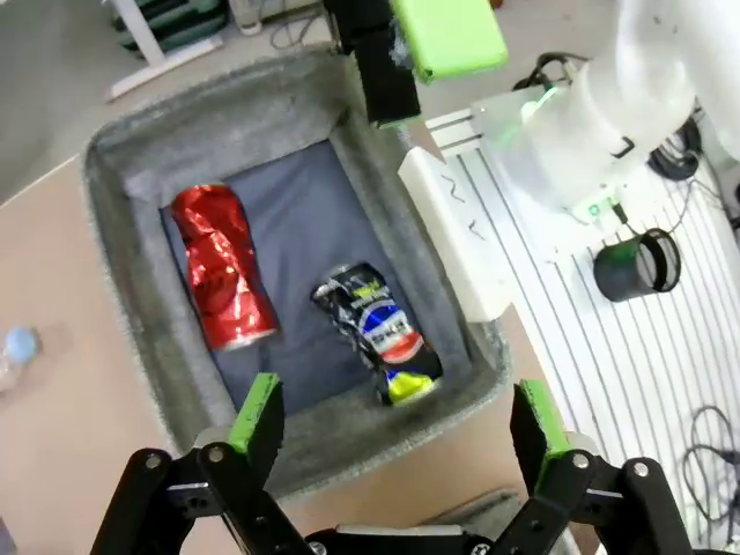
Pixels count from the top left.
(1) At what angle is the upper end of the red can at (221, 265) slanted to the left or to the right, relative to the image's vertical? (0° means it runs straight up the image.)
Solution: left by 15°
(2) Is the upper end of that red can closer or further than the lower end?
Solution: further
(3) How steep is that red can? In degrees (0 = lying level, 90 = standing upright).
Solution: 2°
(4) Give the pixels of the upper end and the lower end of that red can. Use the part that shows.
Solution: (200, 184) and (245, 346)
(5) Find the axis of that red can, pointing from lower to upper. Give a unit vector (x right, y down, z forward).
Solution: x=-0.35, y=-0.92, z=0.18
